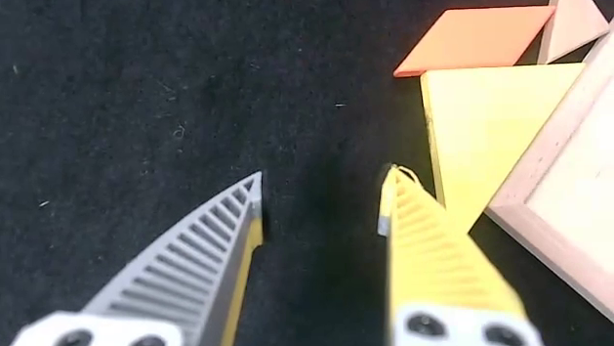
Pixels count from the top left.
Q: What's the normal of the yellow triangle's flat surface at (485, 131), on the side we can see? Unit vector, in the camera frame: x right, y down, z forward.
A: [0.11, -0.06, -0.99]
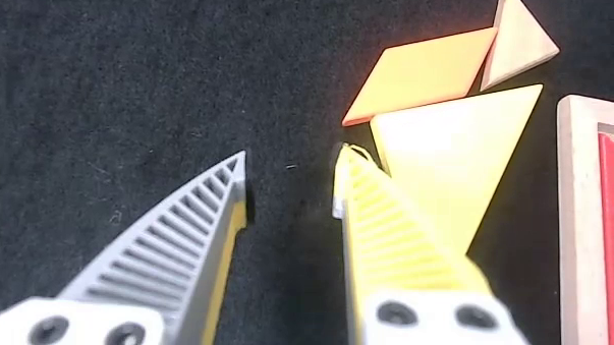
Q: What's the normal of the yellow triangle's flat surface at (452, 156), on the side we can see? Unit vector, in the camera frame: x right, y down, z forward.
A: [0.11, -0.21, -0.97]
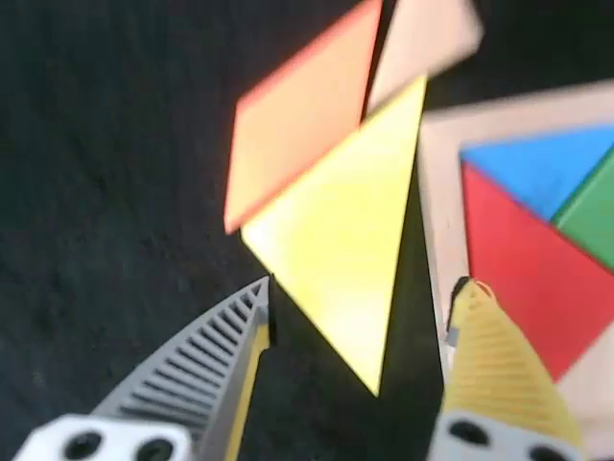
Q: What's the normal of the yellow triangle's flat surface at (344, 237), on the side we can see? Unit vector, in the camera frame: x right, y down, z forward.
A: [-0.01, 0.20, -0.98]
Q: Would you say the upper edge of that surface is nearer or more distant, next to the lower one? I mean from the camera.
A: Nearer
